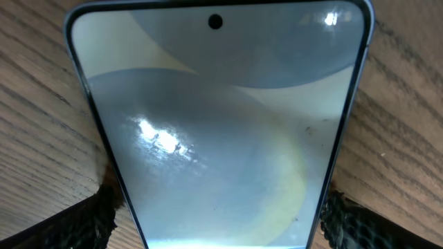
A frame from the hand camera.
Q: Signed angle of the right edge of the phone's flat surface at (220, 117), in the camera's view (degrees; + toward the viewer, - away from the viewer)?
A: 0
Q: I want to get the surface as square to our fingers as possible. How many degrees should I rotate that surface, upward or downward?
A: turn it 4° upward
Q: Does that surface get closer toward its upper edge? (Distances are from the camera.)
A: yep
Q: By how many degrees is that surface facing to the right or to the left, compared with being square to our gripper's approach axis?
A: 1° to the right
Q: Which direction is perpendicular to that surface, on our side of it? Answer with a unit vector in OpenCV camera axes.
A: (0.01, 0.50, -0.87)
